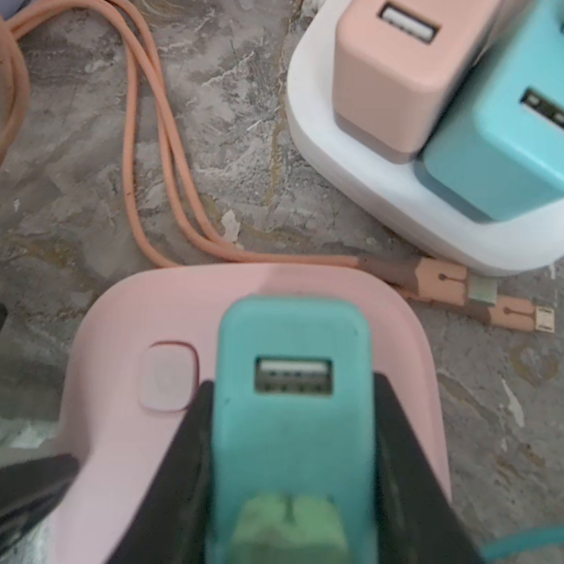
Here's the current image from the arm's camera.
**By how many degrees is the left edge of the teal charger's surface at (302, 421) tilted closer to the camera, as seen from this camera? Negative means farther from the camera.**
0

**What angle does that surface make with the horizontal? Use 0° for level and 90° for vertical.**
1°

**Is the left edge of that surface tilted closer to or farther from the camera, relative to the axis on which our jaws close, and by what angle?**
3° farther from the camera

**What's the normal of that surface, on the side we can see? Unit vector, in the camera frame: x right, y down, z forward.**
x=-0.04, y=-0.01, z=-1.00

